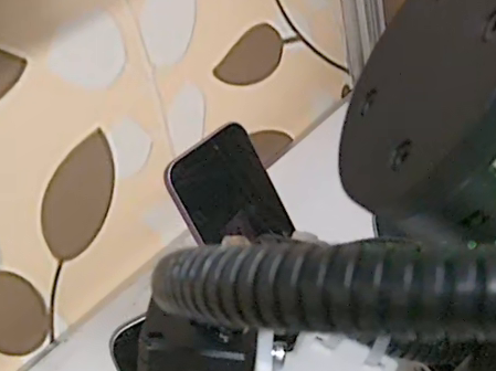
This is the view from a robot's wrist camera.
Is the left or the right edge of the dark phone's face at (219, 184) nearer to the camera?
The left edge
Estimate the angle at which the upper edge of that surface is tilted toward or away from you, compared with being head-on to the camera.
Away from me by 10°
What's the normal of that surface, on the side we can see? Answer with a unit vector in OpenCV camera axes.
x=0.53, y=-0.15, z=-0.84
